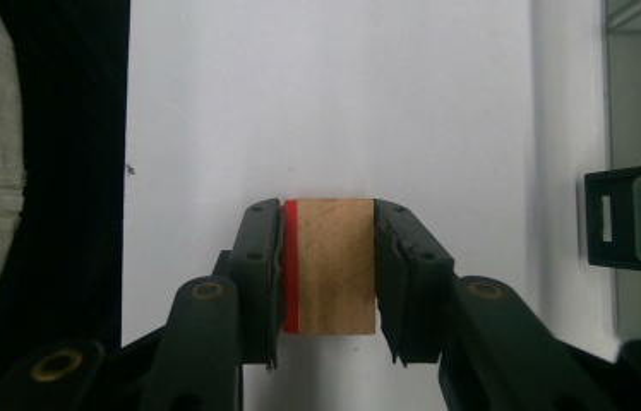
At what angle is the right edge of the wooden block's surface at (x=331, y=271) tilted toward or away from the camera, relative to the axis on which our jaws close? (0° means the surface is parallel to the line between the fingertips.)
Toward by 1 degree
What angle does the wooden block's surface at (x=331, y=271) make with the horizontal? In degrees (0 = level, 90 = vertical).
5 degrees
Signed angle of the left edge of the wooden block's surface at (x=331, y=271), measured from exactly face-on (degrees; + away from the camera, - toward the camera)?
-5
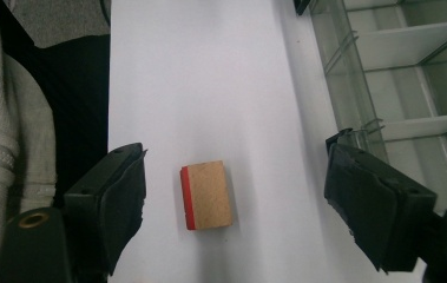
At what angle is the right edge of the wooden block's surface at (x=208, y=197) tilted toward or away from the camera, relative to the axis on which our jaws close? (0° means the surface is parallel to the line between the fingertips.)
Toward by 2 degrees
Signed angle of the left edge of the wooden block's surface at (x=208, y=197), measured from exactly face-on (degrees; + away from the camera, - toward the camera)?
3
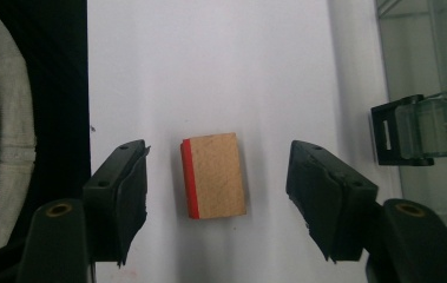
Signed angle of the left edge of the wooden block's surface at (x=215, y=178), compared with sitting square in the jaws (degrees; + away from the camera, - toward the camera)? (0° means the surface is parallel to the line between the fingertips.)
4
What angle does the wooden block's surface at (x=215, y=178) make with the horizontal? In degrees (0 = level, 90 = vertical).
1 degree
